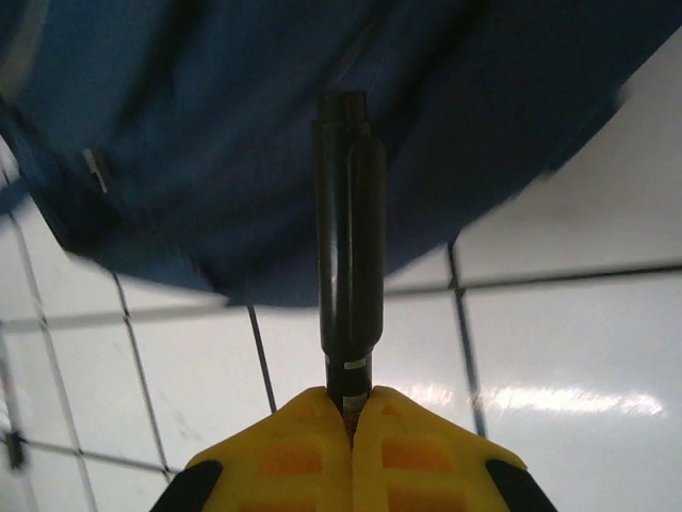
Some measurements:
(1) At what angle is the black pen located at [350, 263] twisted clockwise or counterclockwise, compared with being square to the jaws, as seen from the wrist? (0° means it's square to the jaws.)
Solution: CW by 1°
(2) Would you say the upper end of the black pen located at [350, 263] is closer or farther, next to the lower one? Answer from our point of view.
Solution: Closer
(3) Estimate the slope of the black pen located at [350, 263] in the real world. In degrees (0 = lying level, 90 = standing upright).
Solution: 3°
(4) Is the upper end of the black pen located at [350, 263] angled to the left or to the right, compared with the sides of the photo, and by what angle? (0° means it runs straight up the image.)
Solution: 0°
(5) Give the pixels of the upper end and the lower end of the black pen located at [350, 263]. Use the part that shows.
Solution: [349, 90] and [350, 436]
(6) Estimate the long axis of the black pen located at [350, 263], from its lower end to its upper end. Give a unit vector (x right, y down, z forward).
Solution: (-0.01, -0.97, -0.25)
